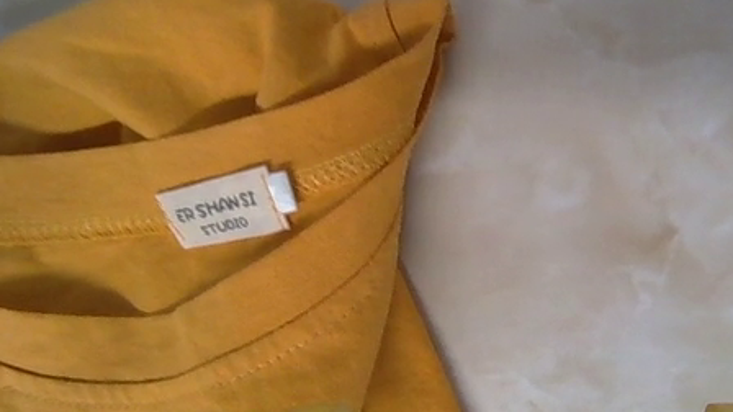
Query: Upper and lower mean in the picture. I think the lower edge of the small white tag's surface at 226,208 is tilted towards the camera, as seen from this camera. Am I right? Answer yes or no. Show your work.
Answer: Normal (right, down, forward): x=-0.43, y=0.36, z=-0.83
Result: No
